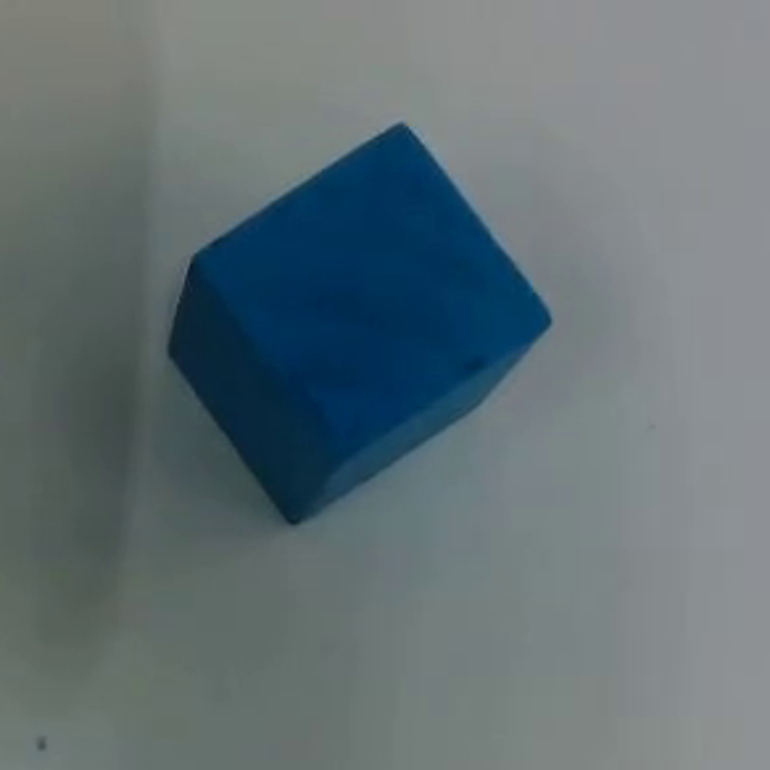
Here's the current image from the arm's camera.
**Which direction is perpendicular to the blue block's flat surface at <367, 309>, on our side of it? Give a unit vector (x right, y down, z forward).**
(0.22, -0.32, -0.92)

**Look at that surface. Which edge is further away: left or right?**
Right

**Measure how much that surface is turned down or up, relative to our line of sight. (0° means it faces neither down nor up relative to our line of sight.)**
Up by 22 degrees

